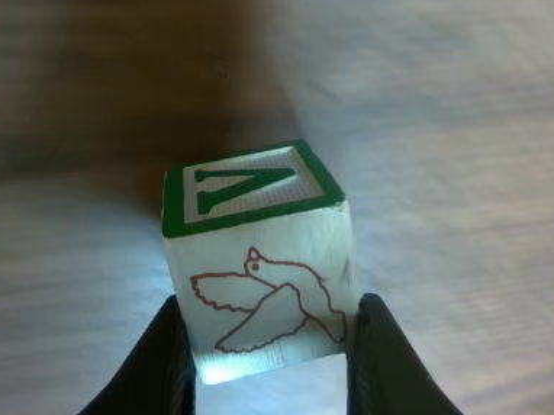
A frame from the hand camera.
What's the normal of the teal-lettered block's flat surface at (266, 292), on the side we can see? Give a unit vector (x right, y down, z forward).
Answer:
x=0.13, y=0.41, z=-0.90
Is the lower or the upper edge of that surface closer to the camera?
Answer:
the upper edge
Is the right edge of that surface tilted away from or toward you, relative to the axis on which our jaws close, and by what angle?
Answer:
away from me by 6 deg
